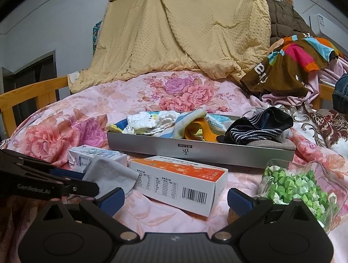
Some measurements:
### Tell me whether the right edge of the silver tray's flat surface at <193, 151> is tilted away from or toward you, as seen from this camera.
toward me

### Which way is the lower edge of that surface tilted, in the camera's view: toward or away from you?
away from me

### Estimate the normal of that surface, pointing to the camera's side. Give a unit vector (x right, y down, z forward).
x=-0.33, y=0.38, z=-0.86

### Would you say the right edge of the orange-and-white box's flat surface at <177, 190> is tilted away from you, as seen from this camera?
no

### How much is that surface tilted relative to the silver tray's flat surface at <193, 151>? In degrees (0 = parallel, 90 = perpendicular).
27°

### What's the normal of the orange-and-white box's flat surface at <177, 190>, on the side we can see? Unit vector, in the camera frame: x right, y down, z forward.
x=-0.48, y=-0.06, z=-0.88

